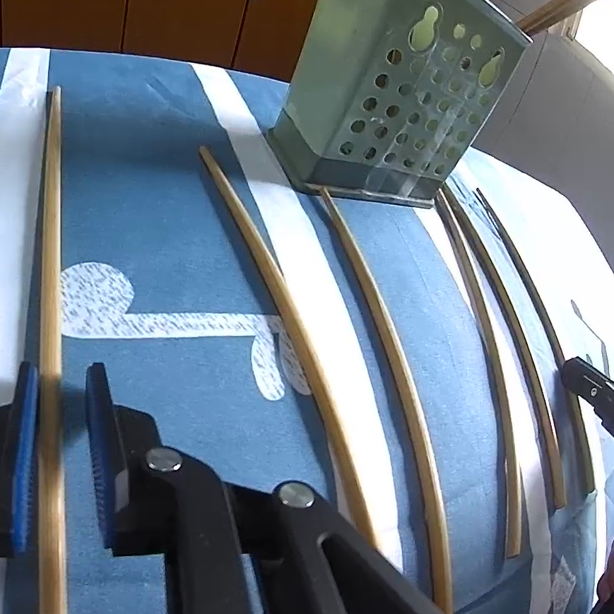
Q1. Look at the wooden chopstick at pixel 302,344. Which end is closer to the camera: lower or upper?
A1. lower

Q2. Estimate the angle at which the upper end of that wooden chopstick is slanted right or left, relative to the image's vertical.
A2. left by 23 degrees

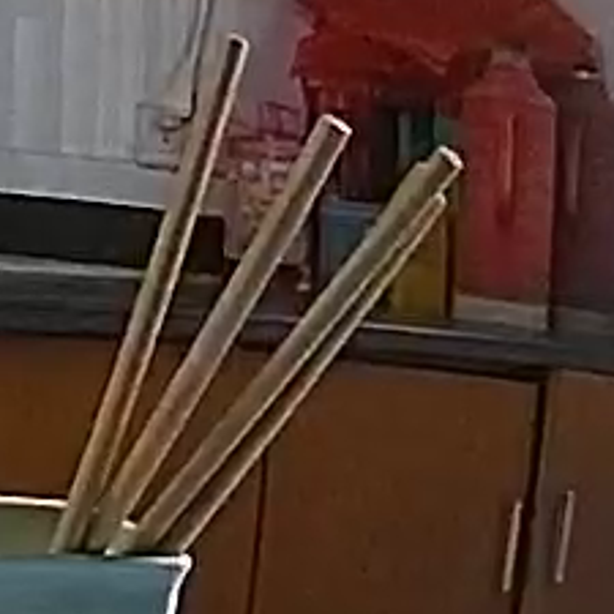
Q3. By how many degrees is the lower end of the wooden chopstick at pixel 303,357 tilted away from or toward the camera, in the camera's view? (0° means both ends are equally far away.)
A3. away by 8 degrees

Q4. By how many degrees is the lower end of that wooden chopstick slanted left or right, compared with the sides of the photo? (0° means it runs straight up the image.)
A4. left by 38 degrees

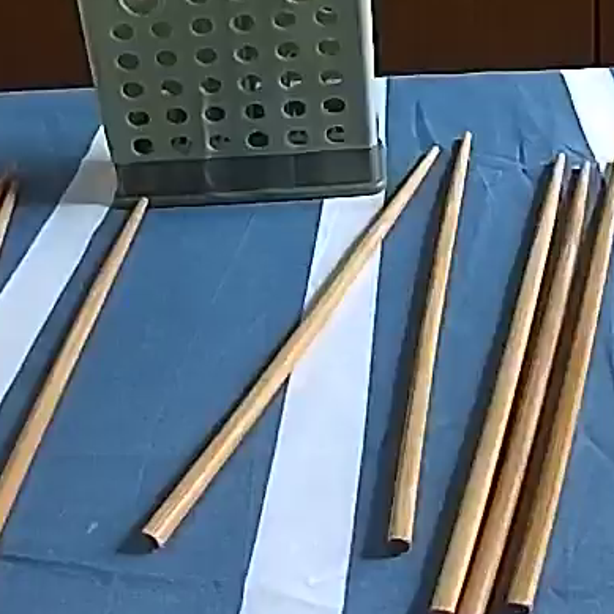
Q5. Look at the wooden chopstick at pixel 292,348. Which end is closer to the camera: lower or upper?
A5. lower

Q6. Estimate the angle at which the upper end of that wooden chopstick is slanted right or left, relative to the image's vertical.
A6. right by 36 degrees

